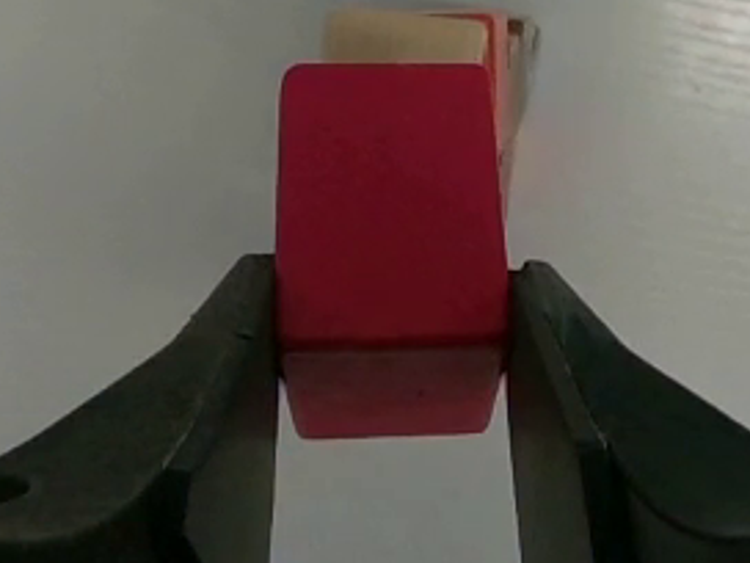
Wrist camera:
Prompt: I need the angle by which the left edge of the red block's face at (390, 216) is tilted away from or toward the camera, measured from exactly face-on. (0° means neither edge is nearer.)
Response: away by 1°

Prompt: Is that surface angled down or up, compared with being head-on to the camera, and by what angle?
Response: up by 24°

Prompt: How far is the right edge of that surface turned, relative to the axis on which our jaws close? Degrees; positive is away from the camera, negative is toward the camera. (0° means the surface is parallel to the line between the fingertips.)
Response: 0

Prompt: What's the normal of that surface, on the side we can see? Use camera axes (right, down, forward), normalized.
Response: [-0.03, -0.36, -0.93]

